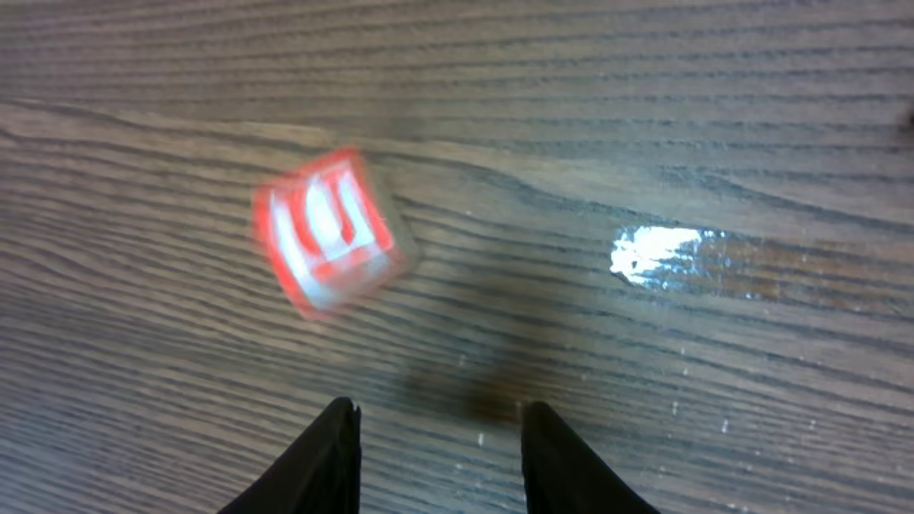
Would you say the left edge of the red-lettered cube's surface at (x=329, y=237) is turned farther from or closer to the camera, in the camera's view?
Farther
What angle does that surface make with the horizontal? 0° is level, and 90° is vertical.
0 degrees
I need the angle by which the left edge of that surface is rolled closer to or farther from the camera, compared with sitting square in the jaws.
Farther by 10 degrees
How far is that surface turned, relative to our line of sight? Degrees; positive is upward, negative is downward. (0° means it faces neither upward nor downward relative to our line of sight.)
10
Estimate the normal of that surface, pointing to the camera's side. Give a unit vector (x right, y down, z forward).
[-0.17, -0.11, -0.98]
